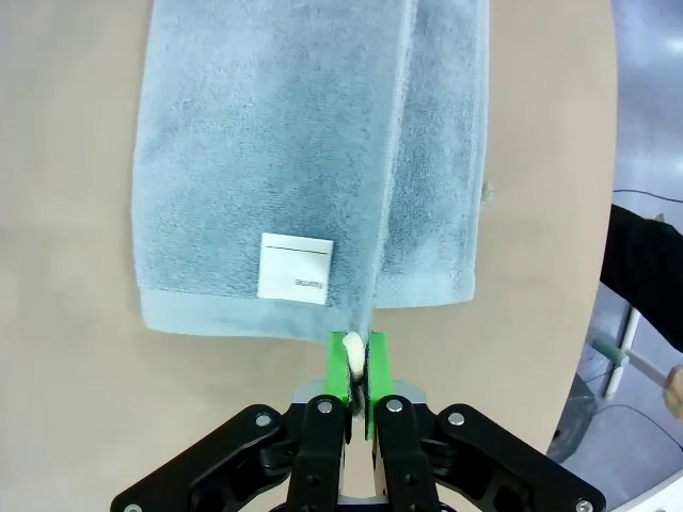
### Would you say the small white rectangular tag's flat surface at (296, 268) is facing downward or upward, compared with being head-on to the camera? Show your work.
Normal (right, down, forward): (0.07, 0.17, -0.98)
Result: Downward

